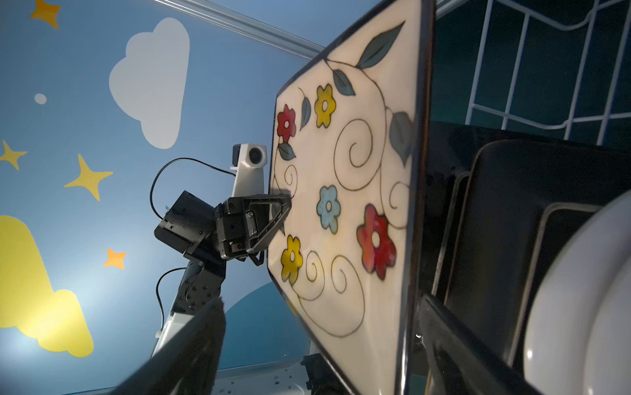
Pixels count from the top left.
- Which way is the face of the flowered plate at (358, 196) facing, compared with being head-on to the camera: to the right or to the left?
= to the left
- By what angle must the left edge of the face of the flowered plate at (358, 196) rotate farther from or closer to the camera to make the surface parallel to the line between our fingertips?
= turn it 61° closer to the camera
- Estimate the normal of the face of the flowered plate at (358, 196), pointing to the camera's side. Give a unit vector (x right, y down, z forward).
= x=-0.87, y=-0.02, z=-0.49
